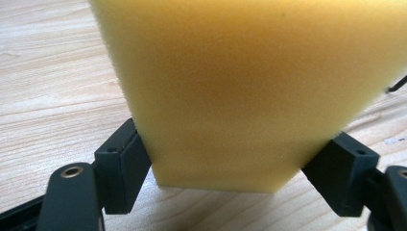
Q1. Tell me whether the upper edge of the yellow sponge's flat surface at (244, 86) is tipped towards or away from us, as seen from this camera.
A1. towards

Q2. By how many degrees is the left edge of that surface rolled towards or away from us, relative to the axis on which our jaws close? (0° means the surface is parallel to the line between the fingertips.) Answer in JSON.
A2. {"direction": "away", "degrees": 3}

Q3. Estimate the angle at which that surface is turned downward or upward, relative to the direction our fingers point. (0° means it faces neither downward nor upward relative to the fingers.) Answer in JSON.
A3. {"direction": "down", "degrees": 36}

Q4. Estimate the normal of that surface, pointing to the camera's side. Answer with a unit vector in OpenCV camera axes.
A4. [-0.06, 0.80, -0.60]

